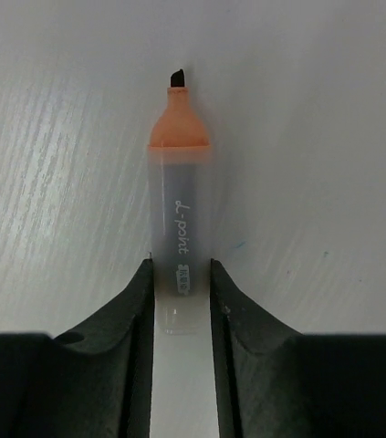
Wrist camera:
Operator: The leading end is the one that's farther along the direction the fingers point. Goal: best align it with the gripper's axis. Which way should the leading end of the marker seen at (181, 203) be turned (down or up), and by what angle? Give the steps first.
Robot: Ends: upper (182, 69); lower (181, 333)
Axis, lower to upper (right, down, forward): x=0.01, y=-0.97, z=-0.24
Fingers: x=-0.02, y=-0.76, z=0.65
Result: Turn it 54 degrees down.
